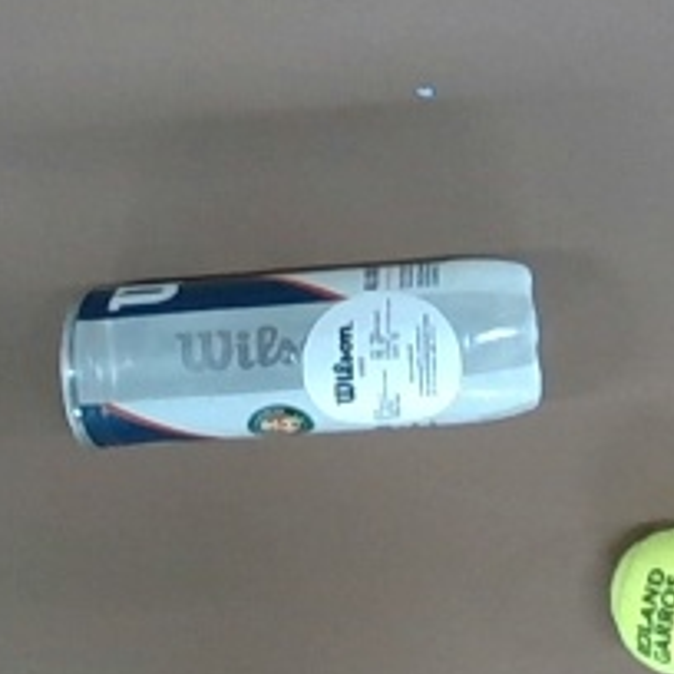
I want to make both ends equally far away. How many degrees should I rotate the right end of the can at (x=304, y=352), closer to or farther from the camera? Turn it 9° farther from the camera.
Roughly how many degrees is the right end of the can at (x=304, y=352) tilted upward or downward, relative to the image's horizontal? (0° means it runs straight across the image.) 2° upward.
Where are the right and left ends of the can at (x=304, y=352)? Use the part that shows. (x=538, y=342) and (x=61, y=361)
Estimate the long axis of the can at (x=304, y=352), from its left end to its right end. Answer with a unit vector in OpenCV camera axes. (0.99, -0.04, -0.12)
